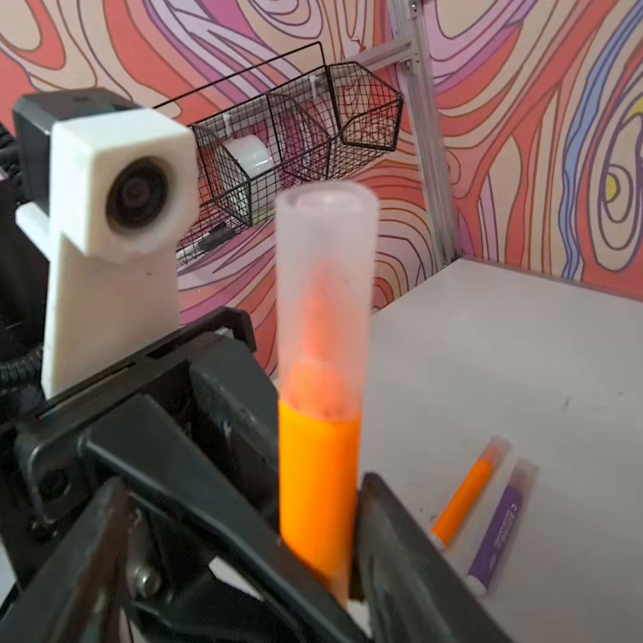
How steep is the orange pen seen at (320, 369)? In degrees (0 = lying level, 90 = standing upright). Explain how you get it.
Ends: upper (322, 182); lower (317, 598)
Axis, lower to upper (right, down, forward): x=0.02, y=-0.88, z=-0.48
Up: x=-0.25, y=-0.83, z=-0.50
Result: 74 deg

